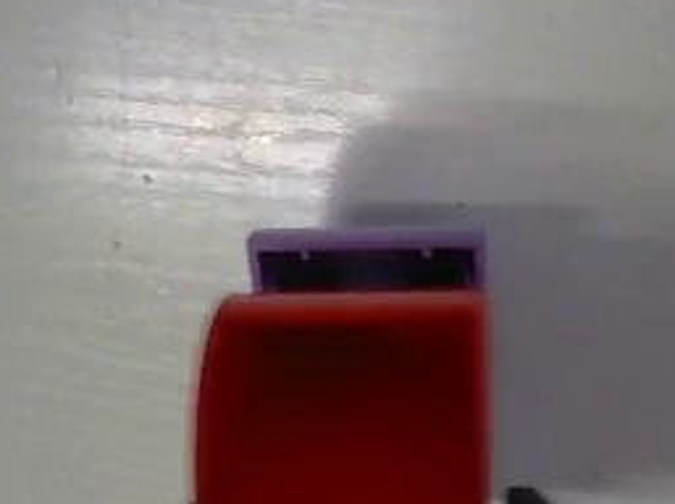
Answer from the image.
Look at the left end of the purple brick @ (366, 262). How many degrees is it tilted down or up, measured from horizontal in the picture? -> 0°
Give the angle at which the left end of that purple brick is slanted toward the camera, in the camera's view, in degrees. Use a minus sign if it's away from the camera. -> -5
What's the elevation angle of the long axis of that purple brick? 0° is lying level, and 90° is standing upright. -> 10°
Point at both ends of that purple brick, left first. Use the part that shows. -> (248, 262) and (484, 262)
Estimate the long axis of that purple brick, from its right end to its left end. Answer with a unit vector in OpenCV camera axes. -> [-0.99, 0.00, 0.11]
